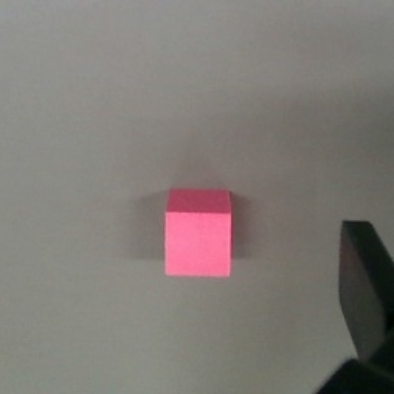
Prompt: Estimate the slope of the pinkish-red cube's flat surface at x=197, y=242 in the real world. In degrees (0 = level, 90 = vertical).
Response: 2 degrees.

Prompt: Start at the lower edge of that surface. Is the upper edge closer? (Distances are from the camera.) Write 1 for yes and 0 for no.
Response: 1

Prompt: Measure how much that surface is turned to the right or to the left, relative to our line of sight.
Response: Left by 2 degrees.

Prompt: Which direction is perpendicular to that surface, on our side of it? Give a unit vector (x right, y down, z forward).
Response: x=-0.03, y=0.34, z=-0.94

